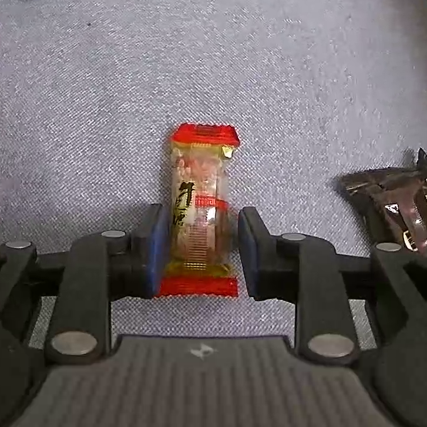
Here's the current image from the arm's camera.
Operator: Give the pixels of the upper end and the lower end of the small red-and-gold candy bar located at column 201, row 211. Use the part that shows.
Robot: column 200, row 124 and column 202, row 297
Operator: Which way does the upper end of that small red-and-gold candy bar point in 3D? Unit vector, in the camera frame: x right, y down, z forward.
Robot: (-0.02, -0.96, 0.27)
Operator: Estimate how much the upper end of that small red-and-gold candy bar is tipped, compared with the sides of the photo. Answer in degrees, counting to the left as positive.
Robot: 1
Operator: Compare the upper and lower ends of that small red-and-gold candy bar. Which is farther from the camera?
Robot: Upper
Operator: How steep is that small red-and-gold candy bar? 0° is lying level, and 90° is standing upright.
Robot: 3 degrees
